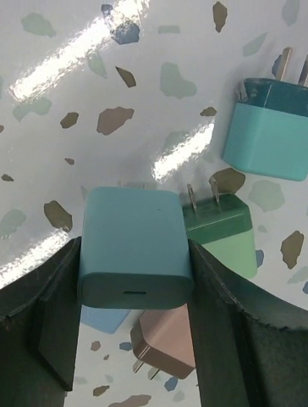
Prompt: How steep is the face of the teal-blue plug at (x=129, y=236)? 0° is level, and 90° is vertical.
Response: 63 degrees.

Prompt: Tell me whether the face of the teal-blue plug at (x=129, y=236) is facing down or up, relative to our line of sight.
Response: Up.

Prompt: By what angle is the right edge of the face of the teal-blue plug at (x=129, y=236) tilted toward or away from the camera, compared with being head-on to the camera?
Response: 6 degrees away.

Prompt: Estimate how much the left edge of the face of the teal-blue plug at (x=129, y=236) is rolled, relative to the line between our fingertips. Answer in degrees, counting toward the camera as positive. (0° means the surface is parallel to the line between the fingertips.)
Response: 6

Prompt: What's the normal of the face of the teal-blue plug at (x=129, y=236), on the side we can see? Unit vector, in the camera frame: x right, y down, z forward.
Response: (0.13, -0.70, -0.70)

